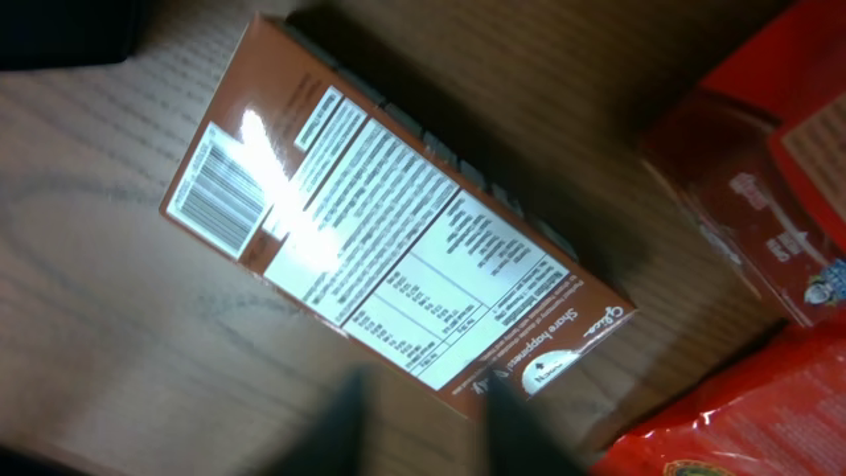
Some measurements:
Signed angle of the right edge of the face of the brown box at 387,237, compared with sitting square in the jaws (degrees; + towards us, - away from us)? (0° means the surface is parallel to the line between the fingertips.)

6

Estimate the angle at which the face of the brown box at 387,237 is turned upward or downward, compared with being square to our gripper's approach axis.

down by 1°

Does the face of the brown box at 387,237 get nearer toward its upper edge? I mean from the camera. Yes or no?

yes

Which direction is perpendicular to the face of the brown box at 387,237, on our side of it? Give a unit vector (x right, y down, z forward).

[-0.10, 0.43, -0.90]

